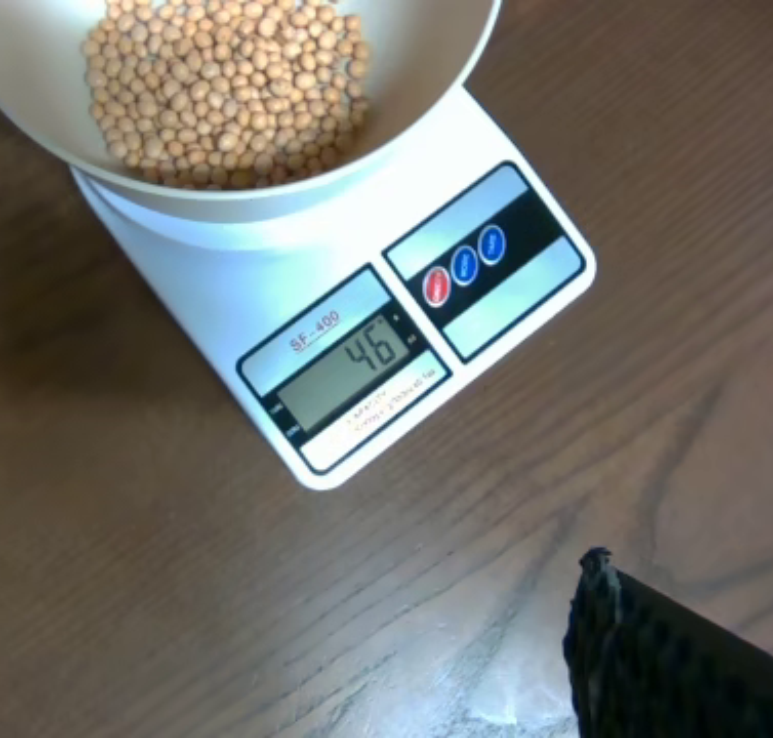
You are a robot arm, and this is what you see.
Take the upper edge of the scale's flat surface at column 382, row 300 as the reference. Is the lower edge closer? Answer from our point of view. Yep
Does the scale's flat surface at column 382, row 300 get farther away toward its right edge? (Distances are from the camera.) Yep
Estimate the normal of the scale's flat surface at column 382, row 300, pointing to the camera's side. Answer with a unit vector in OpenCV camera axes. x=0.26, y=-0.08, z=-0.96
